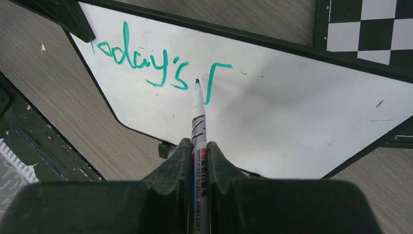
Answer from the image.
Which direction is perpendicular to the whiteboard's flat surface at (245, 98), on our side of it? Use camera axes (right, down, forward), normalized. (-0.34, 0.76, -0.55)
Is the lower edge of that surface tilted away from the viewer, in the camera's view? yes
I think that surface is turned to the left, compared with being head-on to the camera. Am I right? yes
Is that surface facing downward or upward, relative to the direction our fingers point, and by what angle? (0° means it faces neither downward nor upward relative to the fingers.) 5° down
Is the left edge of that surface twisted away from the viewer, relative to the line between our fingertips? yes
